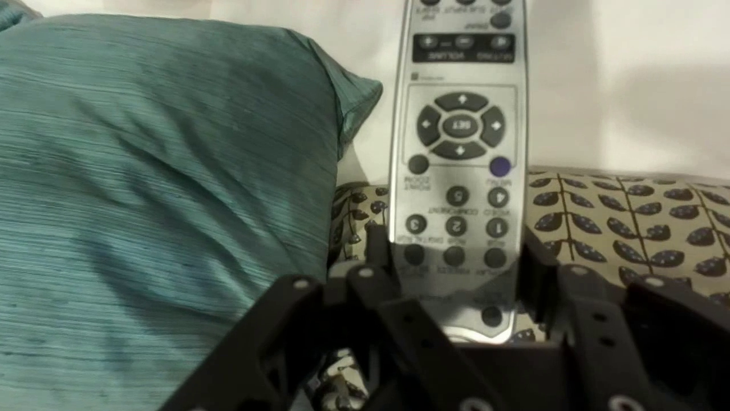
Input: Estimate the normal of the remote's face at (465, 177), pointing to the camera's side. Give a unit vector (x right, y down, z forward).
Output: [-0.11, -0.02, -0.99]
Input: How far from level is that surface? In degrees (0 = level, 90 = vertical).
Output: 20°
